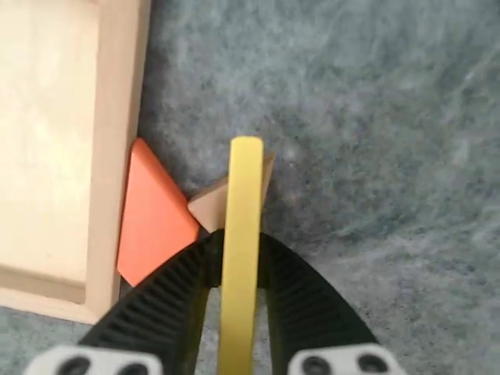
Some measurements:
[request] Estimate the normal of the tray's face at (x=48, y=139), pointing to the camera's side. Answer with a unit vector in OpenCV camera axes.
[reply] [-0.06, 0.45, -0.89]
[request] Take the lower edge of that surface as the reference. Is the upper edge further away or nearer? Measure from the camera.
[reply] nearer
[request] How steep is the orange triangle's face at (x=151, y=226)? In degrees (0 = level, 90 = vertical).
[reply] 1°
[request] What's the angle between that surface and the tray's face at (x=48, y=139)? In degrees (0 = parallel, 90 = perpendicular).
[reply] 3°
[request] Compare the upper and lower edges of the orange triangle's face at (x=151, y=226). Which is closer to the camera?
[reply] the upper edge
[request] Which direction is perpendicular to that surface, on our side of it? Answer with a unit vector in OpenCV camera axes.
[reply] [-0.01, 0.45, -0.89]
